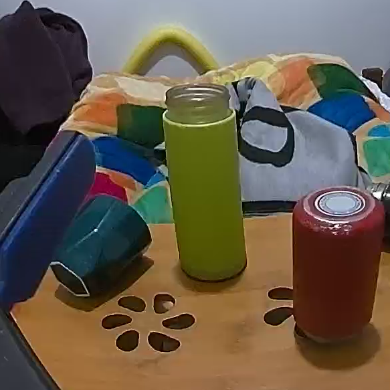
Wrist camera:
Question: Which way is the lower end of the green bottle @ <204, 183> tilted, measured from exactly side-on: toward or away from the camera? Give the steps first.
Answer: Ends: lower <217, 280>; upper <195, 84>
Axis, upper to lower (right, down, forward): x=0.10, y=0.87, z=0.48
Result: away from the camera

